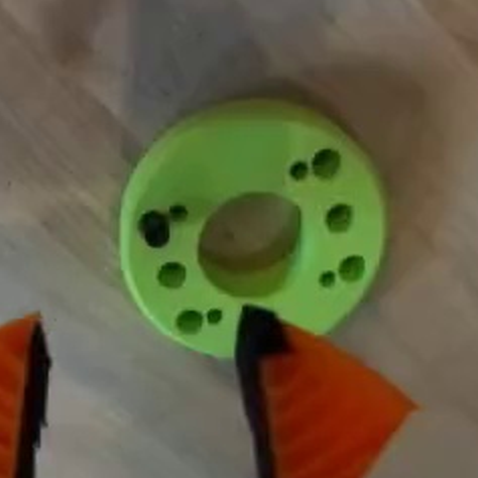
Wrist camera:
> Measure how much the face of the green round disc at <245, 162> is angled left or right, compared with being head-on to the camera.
right by 10°
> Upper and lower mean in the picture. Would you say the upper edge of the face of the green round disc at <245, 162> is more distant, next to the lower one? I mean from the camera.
no
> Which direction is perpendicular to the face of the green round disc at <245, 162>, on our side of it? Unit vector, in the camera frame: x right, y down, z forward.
[0.15, 0.35, -0.92]
